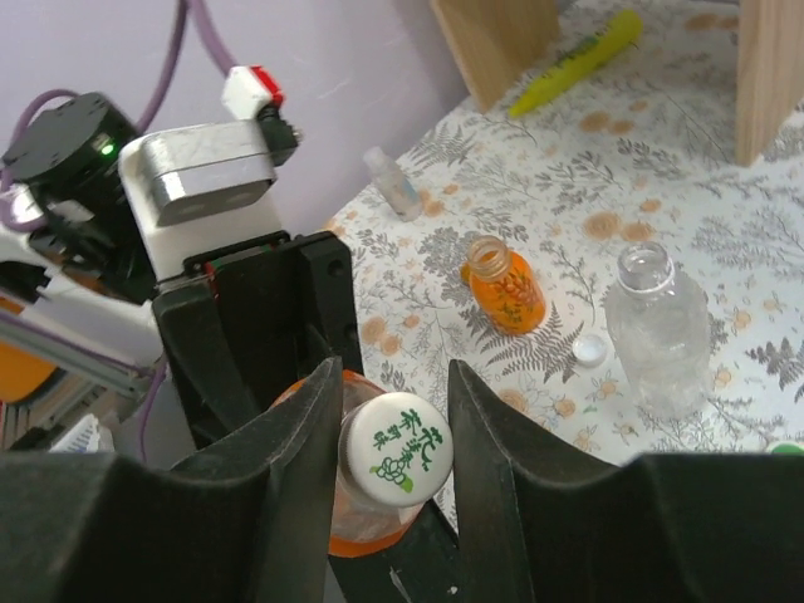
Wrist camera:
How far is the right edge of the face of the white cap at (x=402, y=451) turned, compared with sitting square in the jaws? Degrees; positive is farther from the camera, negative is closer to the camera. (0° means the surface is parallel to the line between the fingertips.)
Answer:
18
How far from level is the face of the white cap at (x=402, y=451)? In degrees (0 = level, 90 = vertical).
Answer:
47°
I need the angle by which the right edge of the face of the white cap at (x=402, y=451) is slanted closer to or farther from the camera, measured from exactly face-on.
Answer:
Farther by 17°
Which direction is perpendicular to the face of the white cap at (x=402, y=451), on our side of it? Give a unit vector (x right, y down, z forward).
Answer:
x=0.30, y=-0.33, z=-0.90
